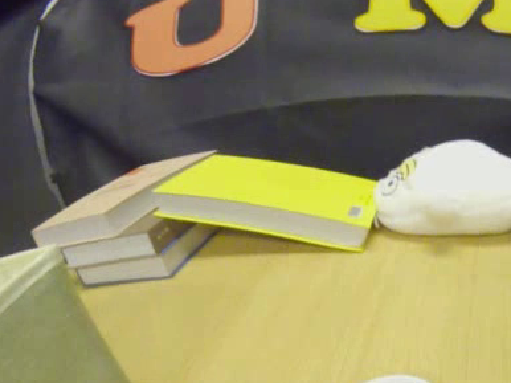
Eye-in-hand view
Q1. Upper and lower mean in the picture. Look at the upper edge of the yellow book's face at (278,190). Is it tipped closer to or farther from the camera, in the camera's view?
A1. farther from the camera

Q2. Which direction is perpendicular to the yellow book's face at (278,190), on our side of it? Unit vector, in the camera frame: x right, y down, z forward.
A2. [0.09, -0.90, -0.42]

